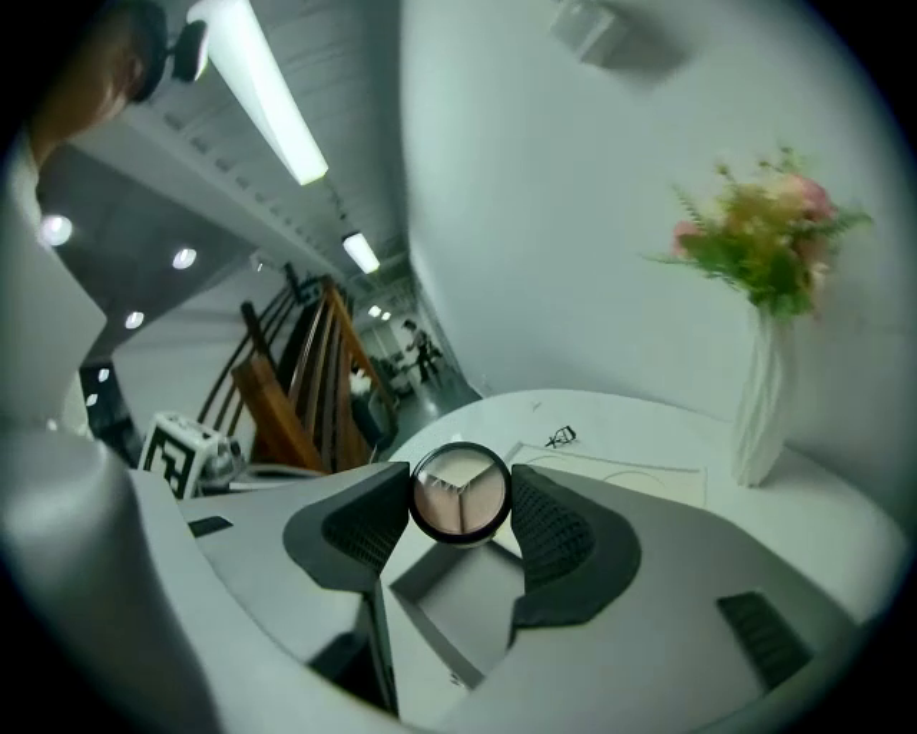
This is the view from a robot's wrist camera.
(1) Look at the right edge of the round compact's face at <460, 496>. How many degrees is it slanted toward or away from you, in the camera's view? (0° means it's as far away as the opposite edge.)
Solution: 0°
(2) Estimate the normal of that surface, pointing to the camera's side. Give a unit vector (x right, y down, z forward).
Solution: (-0.01, -0.60, -0.80)
